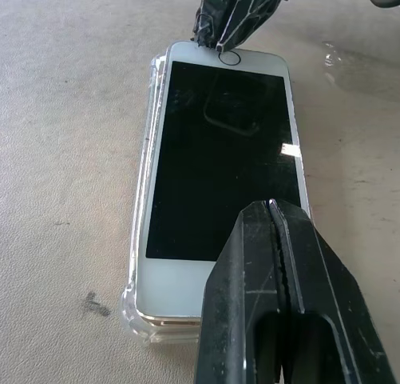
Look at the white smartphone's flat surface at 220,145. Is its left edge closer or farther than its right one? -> closer
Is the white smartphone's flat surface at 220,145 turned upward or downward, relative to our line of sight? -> up
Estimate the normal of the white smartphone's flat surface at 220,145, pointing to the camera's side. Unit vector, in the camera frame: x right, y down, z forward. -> (0.10, -0.48, -0.87)
